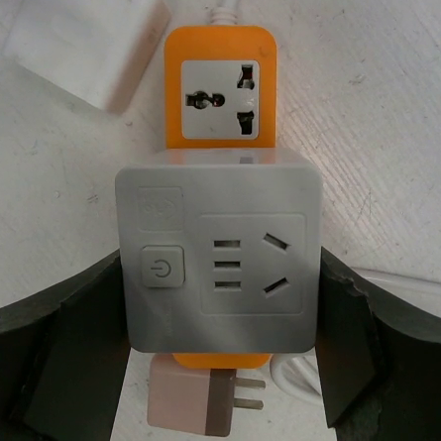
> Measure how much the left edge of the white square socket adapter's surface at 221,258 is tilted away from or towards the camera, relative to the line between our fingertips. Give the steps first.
Normal (right, down, forward): (-0.08, 0.17, -0.98)
Line between the fingertips: (1.00, 0.01, -0.06)
Result: 1° away from the camera
